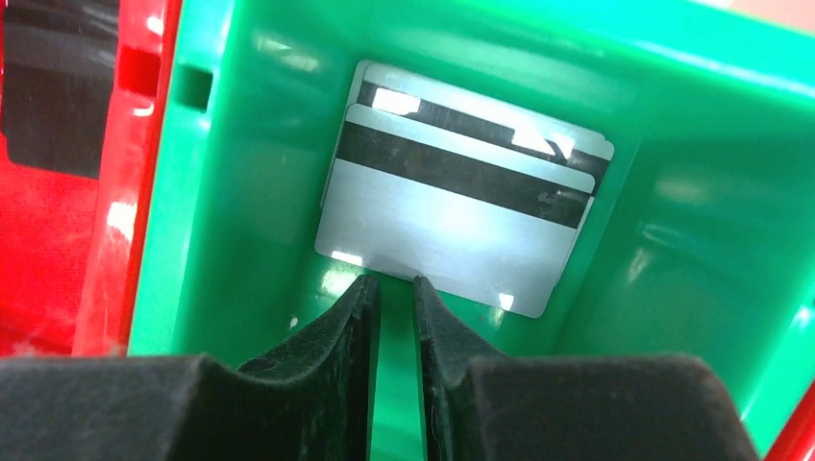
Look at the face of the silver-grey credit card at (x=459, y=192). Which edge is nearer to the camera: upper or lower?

Upper.

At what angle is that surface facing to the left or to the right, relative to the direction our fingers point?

4 deg left.

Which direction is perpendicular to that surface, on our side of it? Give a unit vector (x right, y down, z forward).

[-0.07, 0.27, -0.96]

